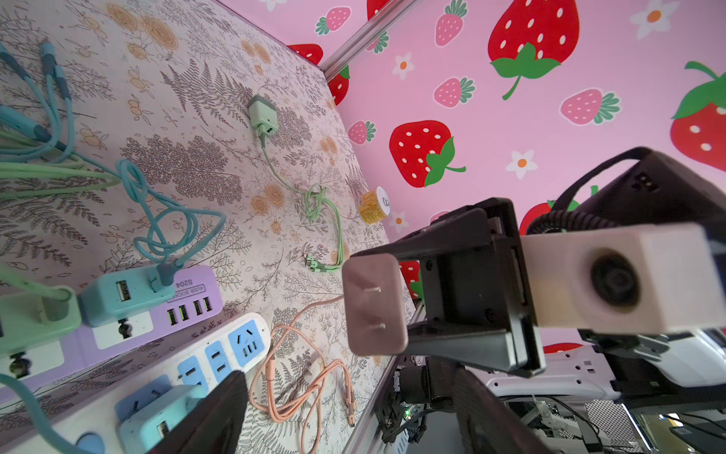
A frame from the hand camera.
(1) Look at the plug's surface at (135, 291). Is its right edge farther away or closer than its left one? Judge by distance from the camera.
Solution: Farther away.
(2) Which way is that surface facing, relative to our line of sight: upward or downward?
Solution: Upward.
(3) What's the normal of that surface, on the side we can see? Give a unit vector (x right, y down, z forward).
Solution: x=0.80, y=-0.35, z=-0.48
